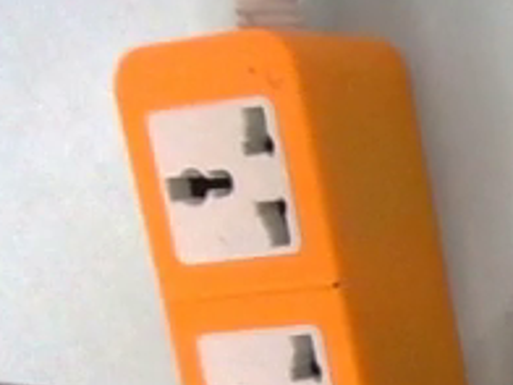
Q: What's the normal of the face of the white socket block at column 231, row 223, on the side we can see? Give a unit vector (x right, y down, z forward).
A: [-0.72, 0.06, -0.69]
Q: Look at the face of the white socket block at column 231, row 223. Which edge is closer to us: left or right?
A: the right edge
